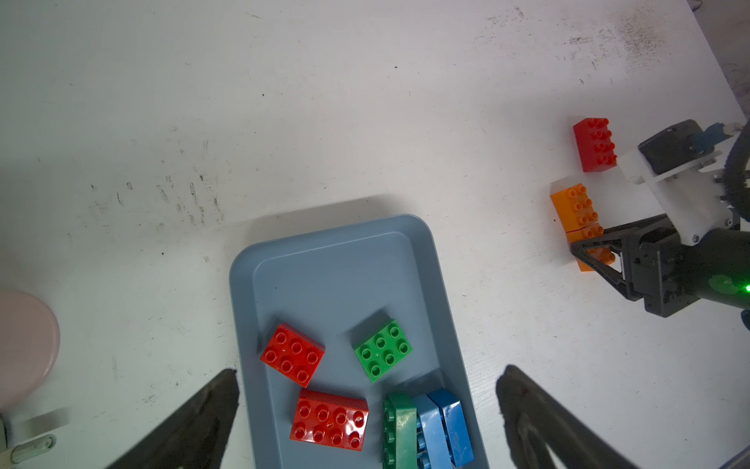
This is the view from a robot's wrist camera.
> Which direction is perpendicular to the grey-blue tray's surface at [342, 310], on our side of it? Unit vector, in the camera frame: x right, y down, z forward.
(0.18, -0.17, -0.97)
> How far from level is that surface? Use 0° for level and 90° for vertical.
0 deg
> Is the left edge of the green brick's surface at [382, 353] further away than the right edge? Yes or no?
no
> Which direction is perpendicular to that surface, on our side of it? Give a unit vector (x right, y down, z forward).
(0.22, -0.20, -0.95)
